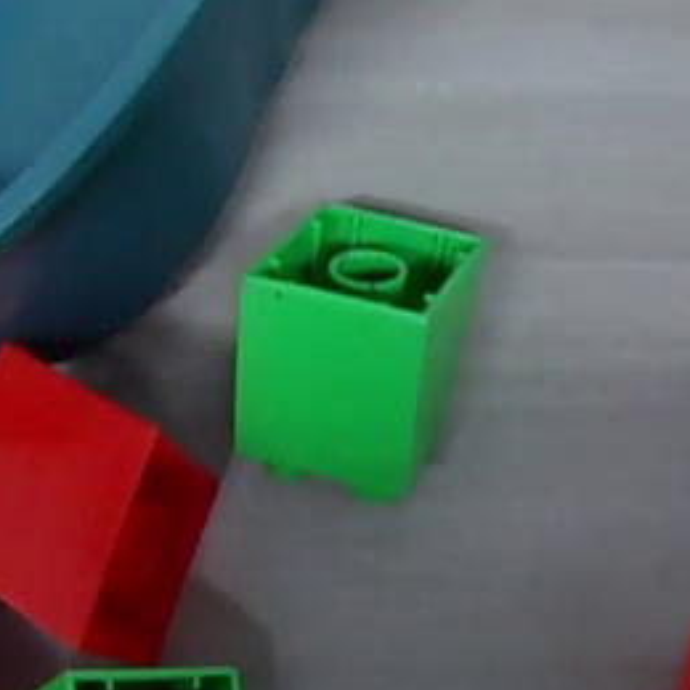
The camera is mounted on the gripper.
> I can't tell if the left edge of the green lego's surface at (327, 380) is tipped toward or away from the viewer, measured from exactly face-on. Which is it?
Away from the viewer.
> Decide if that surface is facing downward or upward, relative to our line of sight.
Downward.
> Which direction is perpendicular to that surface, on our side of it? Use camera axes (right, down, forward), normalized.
[-0.36, 0.45, -0.82]
